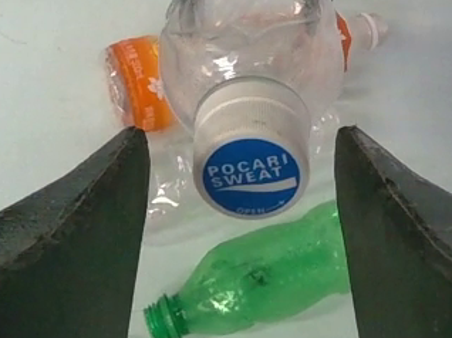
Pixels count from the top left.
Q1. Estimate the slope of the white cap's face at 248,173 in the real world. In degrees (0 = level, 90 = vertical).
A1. 50°

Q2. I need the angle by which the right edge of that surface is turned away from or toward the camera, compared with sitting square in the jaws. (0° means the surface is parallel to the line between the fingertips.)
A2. 0°

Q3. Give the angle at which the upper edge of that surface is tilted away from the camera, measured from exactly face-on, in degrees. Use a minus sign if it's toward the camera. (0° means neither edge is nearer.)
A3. -36

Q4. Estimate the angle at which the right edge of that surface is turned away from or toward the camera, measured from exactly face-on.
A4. 1° toward the camera

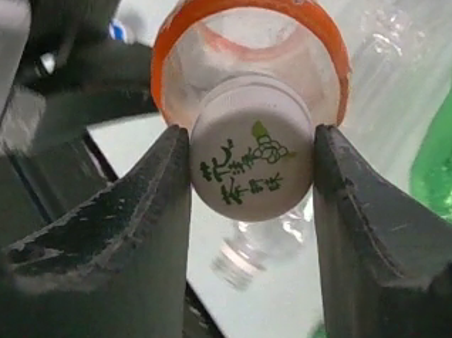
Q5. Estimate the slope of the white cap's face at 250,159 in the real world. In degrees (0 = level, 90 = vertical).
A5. 31°

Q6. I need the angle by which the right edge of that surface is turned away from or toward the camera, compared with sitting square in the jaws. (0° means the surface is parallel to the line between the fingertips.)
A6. 3° away from the camera

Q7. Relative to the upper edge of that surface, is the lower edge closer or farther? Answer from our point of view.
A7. farther

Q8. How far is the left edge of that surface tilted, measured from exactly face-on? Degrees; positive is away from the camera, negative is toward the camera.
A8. -2

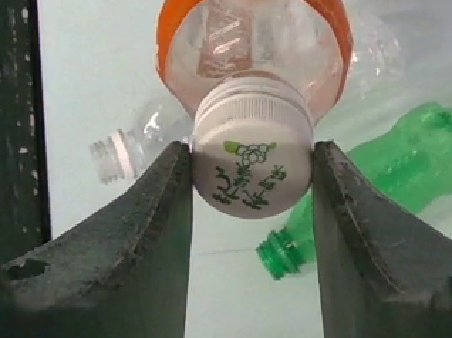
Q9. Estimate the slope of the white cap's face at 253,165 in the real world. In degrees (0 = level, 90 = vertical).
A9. 36°

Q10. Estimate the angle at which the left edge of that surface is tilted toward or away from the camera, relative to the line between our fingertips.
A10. 3° toward the camera

